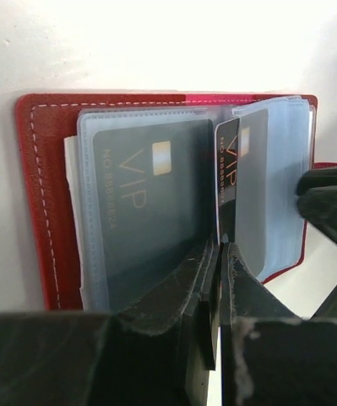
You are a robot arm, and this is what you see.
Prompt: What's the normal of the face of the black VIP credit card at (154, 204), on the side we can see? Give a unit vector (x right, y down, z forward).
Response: [0.65, 0.20, -0.73]

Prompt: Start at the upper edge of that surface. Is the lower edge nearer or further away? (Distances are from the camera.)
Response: Further away

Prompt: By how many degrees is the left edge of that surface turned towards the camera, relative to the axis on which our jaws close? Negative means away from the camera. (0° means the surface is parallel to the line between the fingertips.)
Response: 51

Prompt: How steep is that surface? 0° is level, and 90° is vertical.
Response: 1°

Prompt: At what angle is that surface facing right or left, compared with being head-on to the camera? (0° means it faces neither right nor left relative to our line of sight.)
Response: Right by 40°

